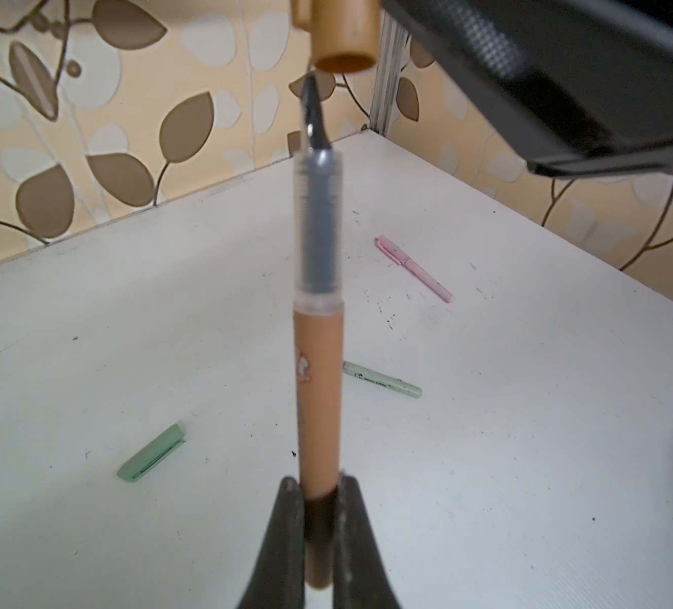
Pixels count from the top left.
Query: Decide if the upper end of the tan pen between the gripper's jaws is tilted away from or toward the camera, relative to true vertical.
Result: Away from the camera.
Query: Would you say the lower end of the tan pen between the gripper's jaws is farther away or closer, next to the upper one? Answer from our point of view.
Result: Farther away.
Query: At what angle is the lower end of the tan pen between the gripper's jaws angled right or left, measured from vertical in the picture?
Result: 0°.
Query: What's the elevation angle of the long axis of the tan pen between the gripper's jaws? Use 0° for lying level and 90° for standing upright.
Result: 57°.
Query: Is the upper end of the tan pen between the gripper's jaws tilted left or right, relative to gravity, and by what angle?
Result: 5° left.
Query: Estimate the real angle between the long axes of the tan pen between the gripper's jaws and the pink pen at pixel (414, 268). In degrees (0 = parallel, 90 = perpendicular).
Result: 62°.
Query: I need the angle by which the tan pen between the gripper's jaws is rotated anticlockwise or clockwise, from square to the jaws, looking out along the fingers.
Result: 0°.
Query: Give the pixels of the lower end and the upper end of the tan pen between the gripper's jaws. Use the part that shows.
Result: (319, 587) and (317, 73)
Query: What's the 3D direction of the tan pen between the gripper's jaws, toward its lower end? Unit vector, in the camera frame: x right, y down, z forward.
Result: x=-0.01, y=0.96, z=0.27
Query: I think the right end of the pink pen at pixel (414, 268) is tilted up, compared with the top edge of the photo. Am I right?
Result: No.
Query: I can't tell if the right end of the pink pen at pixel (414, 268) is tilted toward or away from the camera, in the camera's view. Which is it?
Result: Toward the camera.
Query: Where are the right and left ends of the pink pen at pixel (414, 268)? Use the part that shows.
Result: (452, 299) and (376, 238)
